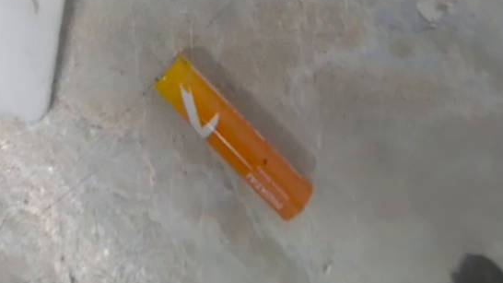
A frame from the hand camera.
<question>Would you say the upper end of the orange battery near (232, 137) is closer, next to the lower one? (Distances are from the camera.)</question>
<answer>Yes</answer>
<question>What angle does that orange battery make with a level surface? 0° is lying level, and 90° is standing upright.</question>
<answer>1 deg</answer>
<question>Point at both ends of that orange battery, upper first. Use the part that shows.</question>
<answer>(167, 69) and (302, 210)</answer>
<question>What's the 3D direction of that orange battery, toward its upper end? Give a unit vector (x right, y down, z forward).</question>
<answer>[-0.71, -0.67, -0.23]</answer>
